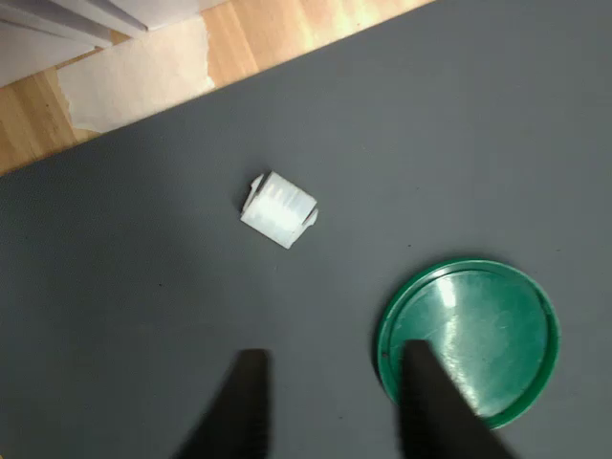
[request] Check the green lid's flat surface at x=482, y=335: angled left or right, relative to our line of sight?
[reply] right
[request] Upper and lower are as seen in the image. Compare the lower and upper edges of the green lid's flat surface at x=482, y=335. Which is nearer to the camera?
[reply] upper
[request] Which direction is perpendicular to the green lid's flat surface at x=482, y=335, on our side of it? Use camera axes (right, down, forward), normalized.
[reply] x=0.11, y=0.21, z=-0.97
